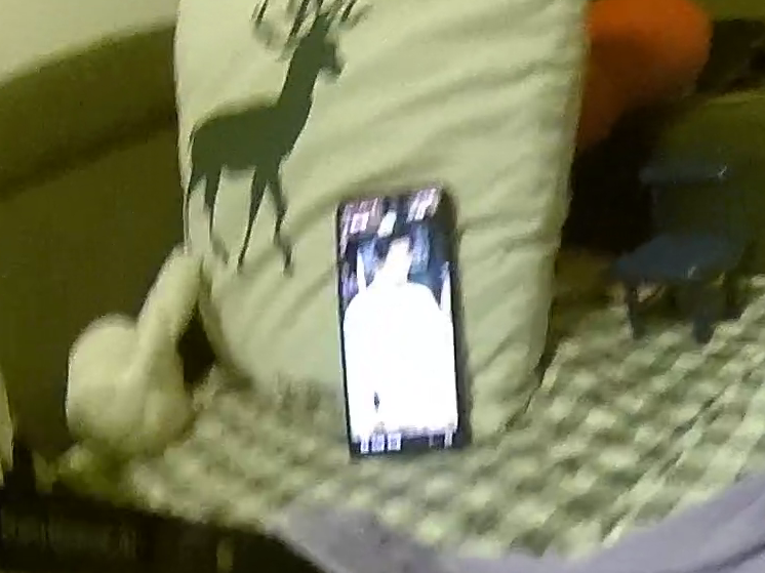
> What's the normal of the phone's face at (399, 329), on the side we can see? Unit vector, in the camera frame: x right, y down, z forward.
(-0.41, -0.15, -0.90)
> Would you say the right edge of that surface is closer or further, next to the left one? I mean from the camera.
closer
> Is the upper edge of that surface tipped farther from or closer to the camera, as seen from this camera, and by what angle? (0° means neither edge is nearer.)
6 degrees farther
